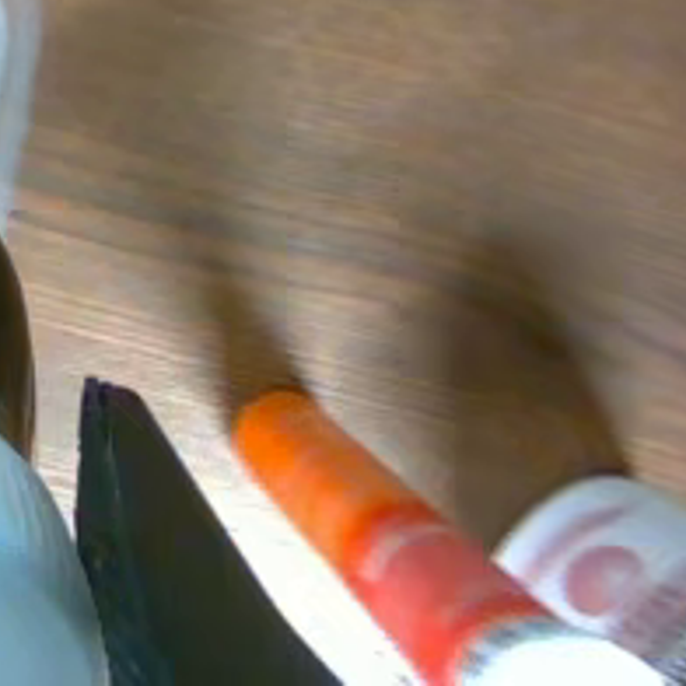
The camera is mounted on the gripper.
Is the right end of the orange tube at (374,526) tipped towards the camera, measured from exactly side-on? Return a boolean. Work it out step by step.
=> Ends: right (521,667); left (248,405)
Axis, left to right (right, down, forward): [0.40, 0.27, -0.88]
Result: True
